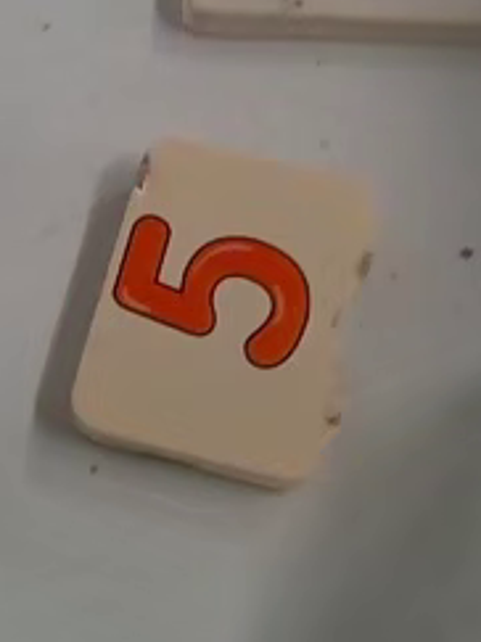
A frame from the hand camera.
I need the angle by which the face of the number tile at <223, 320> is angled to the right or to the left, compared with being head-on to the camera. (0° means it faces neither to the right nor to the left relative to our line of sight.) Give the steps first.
Normal (right, down, forward): x=0.06, y=-0.32, z=-0.95
Result: to the right by 3°
